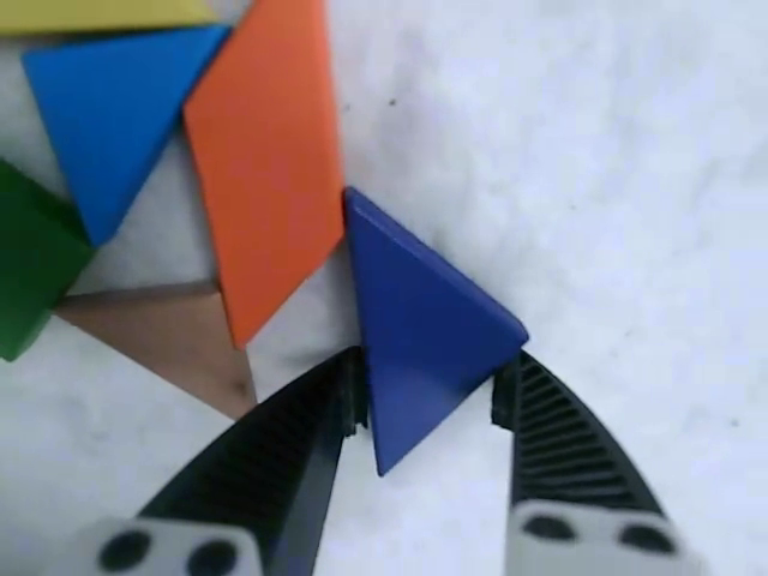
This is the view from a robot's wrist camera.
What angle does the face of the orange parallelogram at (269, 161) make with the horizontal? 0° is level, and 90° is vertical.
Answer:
3°.
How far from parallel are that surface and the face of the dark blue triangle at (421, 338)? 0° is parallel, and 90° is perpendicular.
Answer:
4°.
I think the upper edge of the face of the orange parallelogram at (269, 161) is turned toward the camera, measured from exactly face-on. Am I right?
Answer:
Yes.
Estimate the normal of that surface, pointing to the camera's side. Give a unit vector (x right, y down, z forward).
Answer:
x=-0.05, y=0.45, z=-0.89
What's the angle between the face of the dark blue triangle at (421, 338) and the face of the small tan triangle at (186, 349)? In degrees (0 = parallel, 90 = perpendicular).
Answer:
2°.
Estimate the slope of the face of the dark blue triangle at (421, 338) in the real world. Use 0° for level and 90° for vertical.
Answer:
6°.
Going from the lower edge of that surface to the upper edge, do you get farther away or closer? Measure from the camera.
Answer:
Closer.
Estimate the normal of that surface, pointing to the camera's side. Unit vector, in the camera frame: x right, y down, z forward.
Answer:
x=0.02, y=0.48, z=-0.88
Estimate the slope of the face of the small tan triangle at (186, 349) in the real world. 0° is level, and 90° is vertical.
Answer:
4°.
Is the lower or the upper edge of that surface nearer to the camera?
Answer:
Upper.
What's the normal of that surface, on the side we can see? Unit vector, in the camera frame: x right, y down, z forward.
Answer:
x=0.00, y=0.45, z=-0.89
